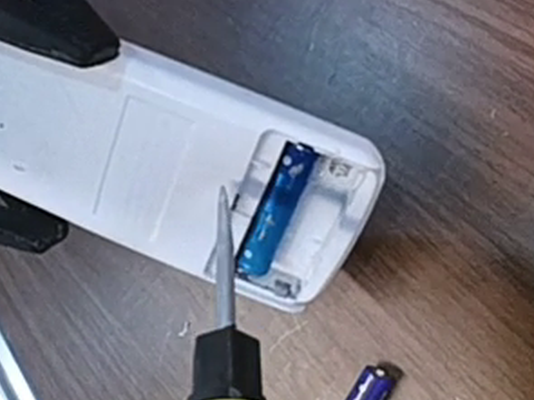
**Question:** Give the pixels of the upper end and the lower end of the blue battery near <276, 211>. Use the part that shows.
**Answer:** <304, 144> and <248, 277>

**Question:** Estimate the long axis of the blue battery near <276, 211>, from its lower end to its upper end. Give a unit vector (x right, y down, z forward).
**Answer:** x=0.33, y=-0.81, z=-0.49

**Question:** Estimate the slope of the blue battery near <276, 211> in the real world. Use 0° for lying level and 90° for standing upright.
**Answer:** 24°.

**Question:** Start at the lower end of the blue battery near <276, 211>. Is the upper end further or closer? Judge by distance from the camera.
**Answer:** Closer.

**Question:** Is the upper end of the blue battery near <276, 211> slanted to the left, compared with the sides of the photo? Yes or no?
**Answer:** No.

